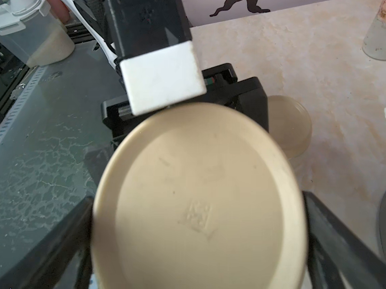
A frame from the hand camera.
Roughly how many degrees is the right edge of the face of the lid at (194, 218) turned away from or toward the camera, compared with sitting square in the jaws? 7 degrees toward
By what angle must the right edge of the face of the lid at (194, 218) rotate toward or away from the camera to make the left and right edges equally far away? turn it 8 degrees away from the camera
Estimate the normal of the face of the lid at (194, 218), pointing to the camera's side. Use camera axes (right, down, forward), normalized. x=-0.14, y=-0.12, z=-0.98
